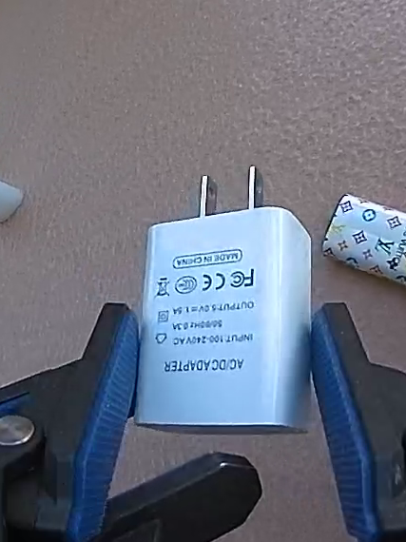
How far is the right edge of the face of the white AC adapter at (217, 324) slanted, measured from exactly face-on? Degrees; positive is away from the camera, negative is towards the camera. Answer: -22
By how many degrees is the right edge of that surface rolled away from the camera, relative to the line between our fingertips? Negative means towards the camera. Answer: -21
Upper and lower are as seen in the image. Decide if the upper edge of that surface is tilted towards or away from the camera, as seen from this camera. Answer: Away
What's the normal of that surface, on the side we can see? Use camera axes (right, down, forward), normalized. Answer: x=-0.39, y=-0.30, z=-0.87
